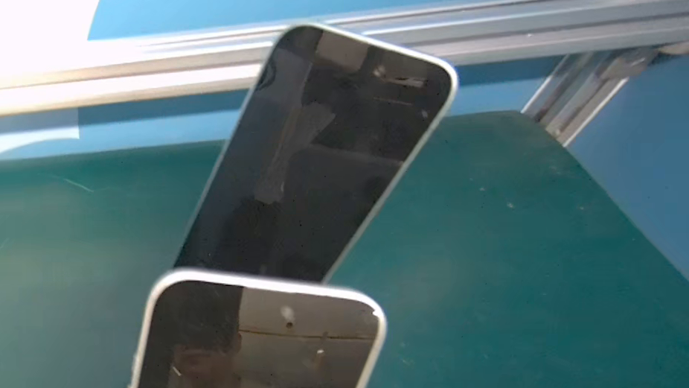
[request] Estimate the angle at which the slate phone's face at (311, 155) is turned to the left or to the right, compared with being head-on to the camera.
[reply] 8° left.
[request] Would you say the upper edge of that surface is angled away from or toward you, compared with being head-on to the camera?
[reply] Toward.
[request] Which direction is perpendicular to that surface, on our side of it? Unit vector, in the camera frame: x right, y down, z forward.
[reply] (-0.10, 0.23, -0.97)
